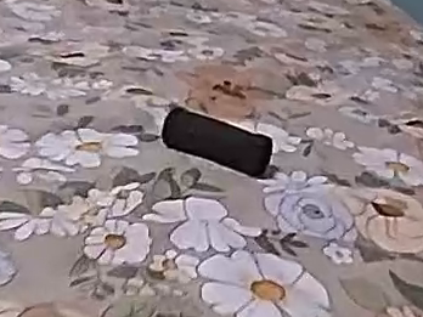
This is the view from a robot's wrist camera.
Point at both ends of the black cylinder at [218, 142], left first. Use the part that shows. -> [162, 122] and [273, 163]
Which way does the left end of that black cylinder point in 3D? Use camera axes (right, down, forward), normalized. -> (-0.90, -0.33, 0.27)
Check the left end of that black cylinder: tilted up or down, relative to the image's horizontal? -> up
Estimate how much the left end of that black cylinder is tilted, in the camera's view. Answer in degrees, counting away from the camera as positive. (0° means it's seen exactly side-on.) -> 16
